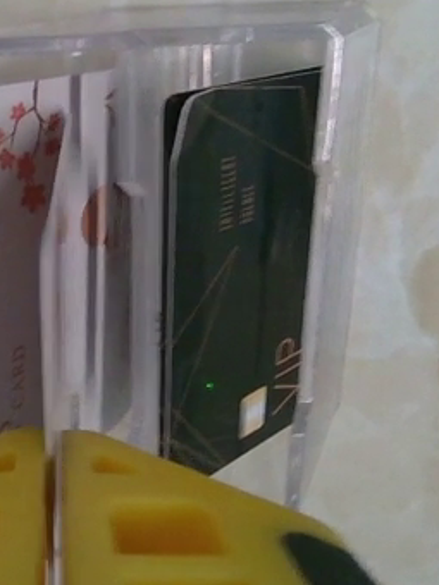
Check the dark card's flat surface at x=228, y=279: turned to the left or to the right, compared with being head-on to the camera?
To the right
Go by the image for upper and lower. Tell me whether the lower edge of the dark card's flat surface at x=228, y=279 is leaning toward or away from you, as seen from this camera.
Away from me
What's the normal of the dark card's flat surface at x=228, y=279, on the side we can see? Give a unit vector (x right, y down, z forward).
(0.75, 0.32, -0.58)
